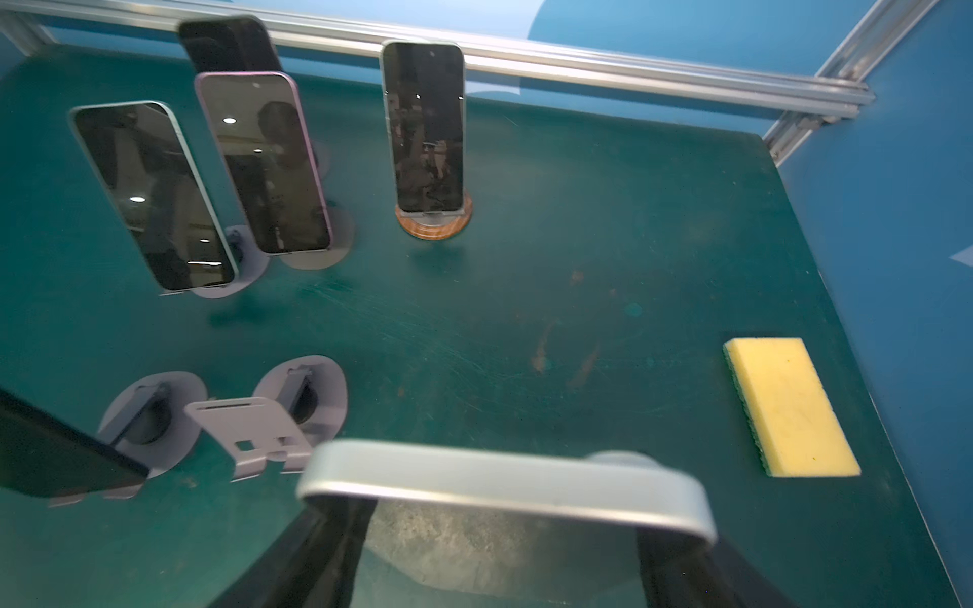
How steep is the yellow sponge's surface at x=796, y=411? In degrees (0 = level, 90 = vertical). 2 deg
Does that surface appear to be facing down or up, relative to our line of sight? Up
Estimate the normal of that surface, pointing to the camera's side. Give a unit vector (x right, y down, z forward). [0.02, -0.45, -0.89]
